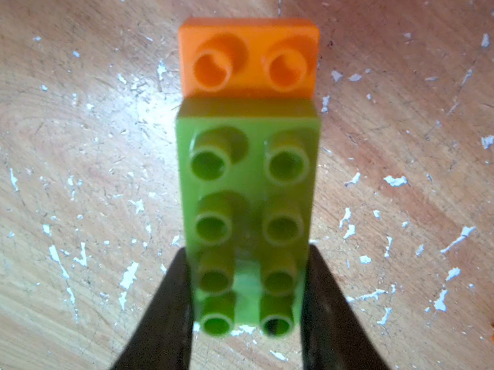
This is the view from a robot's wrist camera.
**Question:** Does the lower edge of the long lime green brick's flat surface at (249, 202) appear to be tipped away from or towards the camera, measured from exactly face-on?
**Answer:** away from the camera

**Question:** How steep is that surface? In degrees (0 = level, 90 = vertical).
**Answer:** 2 deg

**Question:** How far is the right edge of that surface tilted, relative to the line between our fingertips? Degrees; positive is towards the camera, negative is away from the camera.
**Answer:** 0

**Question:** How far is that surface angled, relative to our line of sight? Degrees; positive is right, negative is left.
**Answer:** 0

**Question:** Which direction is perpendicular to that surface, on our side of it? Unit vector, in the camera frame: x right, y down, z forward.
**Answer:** [-0.01, 0.61, -0.79]

